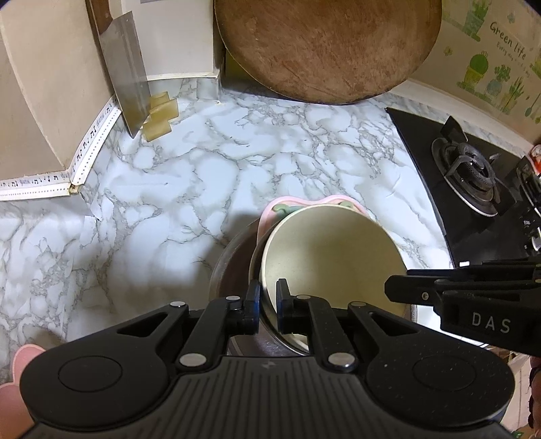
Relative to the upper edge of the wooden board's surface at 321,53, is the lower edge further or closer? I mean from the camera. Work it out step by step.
Normal (right, down, forward): x=0.10, y=0.88, z=-0.47
Result: Further
